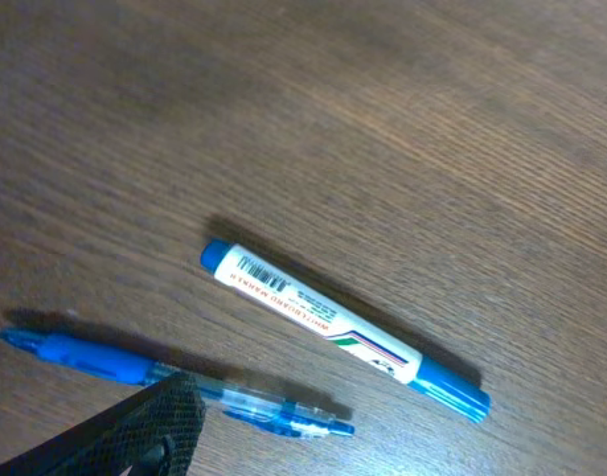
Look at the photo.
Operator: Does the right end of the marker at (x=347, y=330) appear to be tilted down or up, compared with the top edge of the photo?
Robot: down
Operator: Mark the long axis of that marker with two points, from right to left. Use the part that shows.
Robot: (x=487, y=411) and (x=205, y=248)
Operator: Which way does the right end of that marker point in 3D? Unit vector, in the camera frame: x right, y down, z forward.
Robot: x=0.85, y=0.53, z=-0.03
